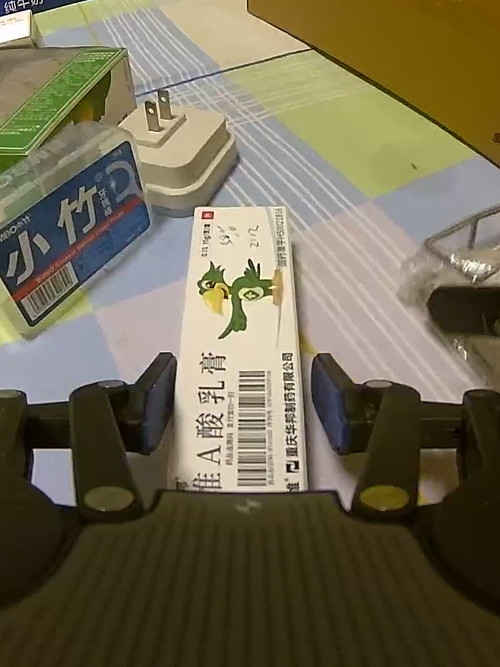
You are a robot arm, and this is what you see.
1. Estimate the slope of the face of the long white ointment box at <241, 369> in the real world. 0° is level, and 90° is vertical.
2 deg
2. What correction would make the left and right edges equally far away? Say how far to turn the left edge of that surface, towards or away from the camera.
0 deg
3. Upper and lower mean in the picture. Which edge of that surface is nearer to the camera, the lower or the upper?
the lower edge
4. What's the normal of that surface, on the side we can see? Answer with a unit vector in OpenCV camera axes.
(0.01, -0.56, -0.83)
